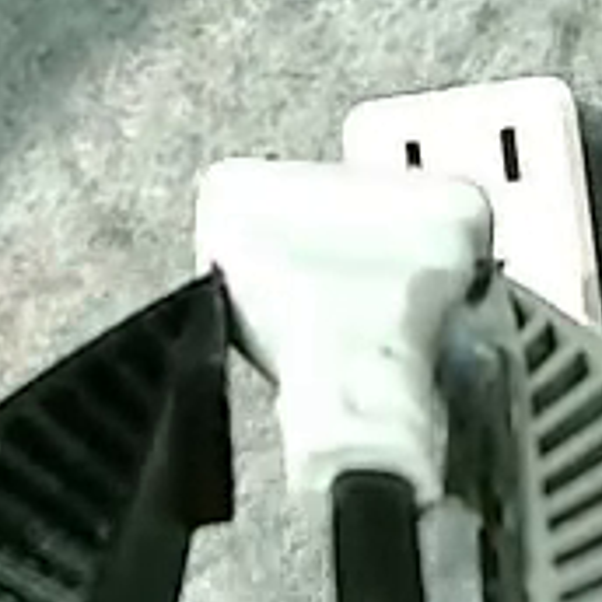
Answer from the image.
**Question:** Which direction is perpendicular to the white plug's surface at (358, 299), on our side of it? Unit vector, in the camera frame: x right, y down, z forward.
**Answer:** x=-0.06, y=-0.71, z=-0.71

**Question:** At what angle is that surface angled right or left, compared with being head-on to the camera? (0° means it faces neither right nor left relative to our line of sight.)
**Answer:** 3° left

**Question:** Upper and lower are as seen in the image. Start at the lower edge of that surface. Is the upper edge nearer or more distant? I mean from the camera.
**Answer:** More distant

